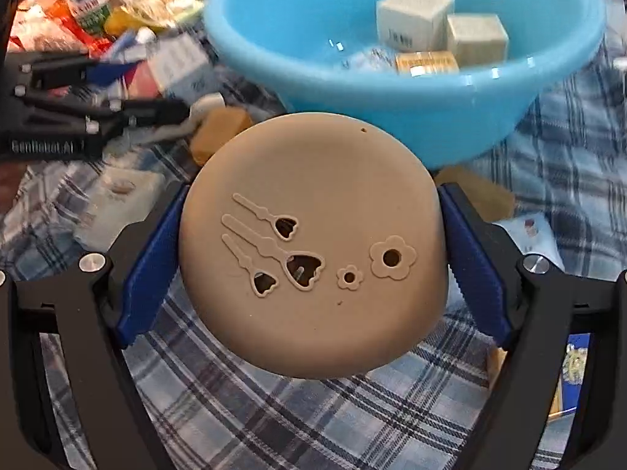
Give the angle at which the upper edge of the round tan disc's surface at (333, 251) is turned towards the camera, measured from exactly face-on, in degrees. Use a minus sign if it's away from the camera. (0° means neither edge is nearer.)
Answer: -6
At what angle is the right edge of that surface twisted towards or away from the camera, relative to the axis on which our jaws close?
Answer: 2° away.
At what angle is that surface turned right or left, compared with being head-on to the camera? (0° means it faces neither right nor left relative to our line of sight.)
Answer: 5° right.
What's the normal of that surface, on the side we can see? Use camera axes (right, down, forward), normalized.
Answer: (0.03, -0.15, -0.99)
